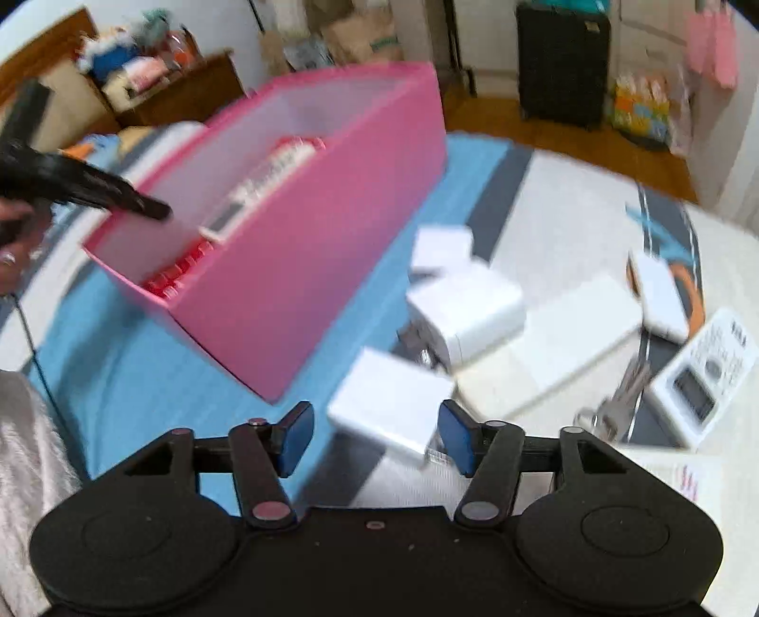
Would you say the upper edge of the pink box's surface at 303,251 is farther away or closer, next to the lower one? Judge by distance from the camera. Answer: closer
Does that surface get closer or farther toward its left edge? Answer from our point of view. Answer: closer
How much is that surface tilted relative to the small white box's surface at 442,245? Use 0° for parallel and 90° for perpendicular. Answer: 87°
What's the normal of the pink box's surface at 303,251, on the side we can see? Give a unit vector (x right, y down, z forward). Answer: x=0.83, y=0.32, z=-0.45
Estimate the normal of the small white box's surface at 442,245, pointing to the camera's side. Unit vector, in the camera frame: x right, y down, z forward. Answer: x=-0.15, y=-0.58, z=-0.80
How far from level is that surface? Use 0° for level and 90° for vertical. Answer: 2°
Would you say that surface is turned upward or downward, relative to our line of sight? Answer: up
